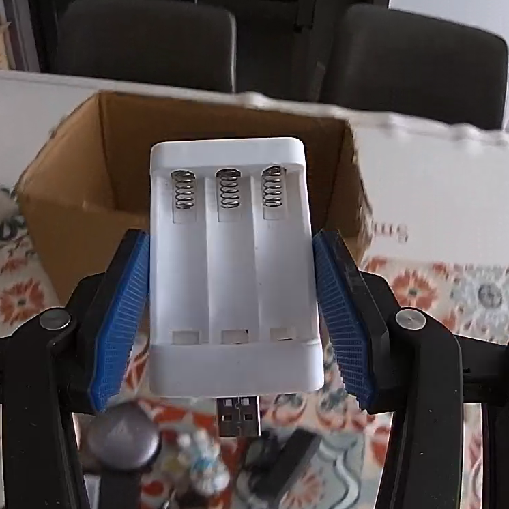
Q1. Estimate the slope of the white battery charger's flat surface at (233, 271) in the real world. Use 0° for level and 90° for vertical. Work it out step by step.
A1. Normal (right, down, forward): x=0.04, y=-0.27, z=-0.96
Up: x=0.05, y=-0.63, z=-0.78
Result: 23 degrees

